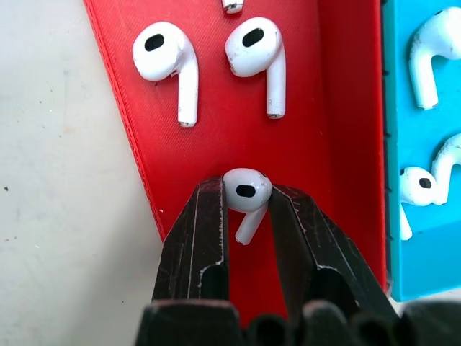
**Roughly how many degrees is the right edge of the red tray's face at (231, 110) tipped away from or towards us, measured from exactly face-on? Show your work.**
Normal (right, down, forward): x=0.08, y=0.31, z=-0.95
Result: 5° away

